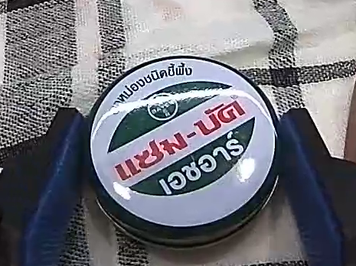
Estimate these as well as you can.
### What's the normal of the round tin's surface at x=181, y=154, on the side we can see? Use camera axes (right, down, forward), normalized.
(-0.05, -0.38, -0.92)

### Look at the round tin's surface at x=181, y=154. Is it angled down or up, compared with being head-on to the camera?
up

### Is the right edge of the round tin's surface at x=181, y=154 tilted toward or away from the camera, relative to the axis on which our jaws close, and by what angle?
toward by 3°

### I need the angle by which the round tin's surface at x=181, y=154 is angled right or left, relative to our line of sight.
left by 3°

